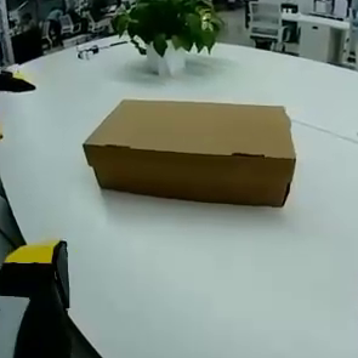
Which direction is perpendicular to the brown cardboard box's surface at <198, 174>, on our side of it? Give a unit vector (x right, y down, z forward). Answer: (-0.24, 0.68, -0.70)
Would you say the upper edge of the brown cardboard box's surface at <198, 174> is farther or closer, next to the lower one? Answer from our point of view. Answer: closer
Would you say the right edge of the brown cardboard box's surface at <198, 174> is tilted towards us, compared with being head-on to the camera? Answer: yes
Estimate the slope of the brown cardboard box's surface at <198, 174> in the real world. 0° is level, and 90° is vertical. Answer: 88 degrees
